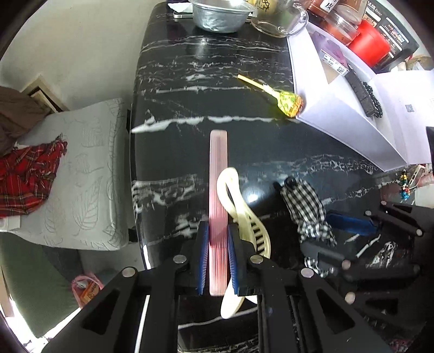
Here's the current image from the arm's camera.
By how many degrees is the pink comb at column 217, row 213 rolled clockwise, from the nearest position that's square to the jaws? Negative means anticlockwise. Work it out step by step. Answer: Ends: upper column 216, row 130; lower column 218, row 295
Axis, lower to upper (right, down, forward): [-0.01, -0.97, 0.25]
Fingers: [-0.02, -0.22, 0.97]
Result: -1
